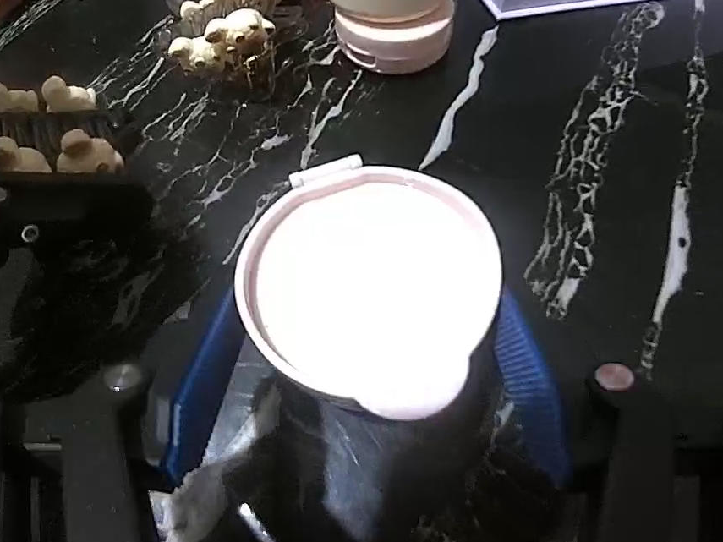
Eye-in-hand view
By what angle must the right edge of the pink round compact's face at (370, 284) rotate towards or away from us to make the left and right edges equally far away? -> turn it away from us by 2 degrees
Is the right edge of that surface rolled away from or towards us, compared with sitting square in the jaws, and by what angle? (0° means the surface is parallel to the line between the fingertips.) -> towards us by 3 degrees
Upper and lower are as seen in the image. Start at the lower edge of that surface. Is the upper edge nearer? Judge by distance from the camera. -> no
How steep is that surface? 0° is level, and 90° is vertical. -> 1 degree
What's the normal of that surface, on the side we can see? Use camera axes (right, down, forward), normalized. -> [-0.05, -0.46, -0.89]
